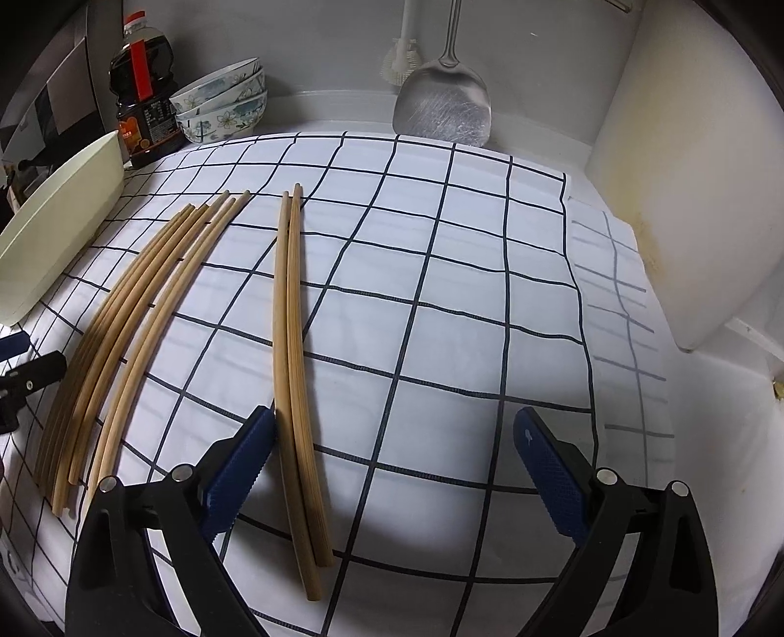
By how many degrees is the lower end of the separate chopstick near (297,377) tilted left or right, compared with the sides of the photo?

4° right

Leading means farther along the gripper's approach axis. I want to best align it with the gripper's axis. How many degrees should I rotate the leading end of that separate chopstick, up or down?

turn it 45° down

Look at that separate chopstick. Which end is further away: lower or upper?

upper

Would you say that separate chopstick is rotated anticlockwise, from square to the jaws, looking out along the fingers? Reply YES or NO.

YES

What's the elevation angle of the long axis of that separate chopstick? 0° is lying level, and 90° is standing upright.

1°

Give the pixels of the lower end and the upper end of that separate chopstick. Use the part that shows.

(326,566) and (296,183)

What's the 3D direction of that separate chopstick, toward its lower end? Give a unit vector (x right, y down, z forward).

[0.21, 0.81, -0.54]

